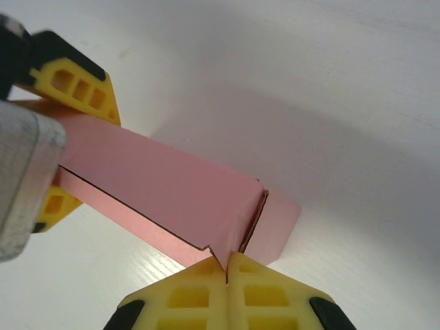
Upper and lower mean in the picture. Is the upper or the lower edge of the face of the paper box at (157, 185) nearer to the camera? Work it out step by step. Normal (right, down, forward): x=-0.04, y=-0.72, z=-0.69
Result: the lower edge
